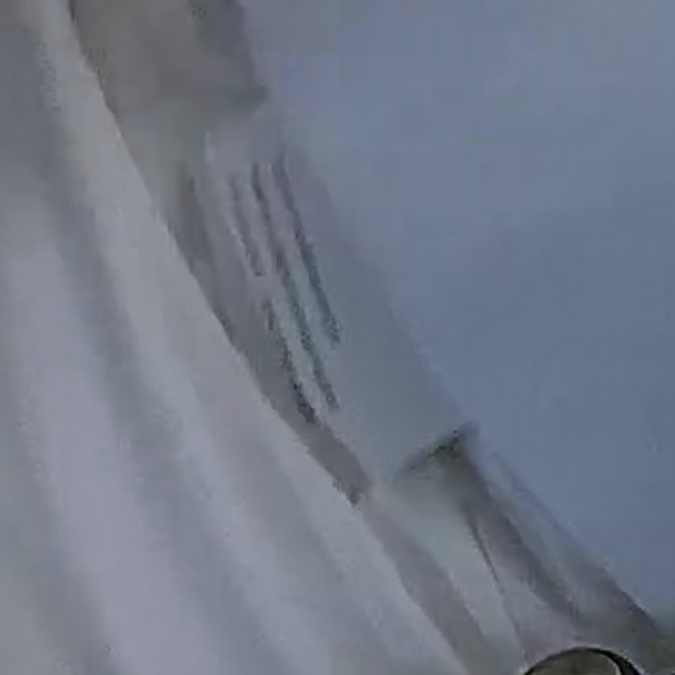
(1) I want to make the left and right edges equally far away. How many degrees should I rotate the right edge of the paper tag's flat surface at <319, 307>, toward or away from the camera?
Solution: Turn it 21 degrees away from the camera
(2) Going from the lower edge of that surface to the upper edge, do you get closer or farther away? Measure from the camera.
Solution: Farther away
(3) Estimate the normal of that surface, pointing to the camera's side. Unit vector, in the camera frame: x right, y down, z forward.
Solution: x=-0.33, y=-0.32, z=-0.89
